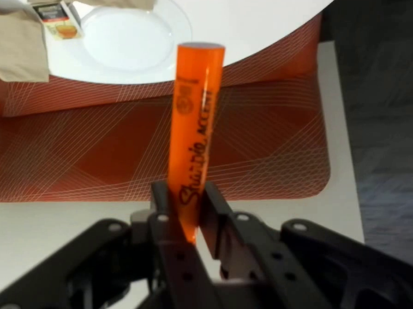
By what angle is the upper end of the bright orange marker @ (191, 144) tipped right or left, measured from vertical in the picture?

5 deg right

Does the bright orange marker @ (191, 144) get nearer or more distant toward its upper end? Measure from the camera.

Nearer

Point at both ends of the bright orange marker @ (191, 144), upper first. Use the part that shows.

(200, 42) and (182, 241)

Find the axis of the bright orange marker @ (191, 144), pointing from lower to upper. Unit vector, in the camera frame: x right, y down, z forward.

[0.10, -0.93, -0.36]

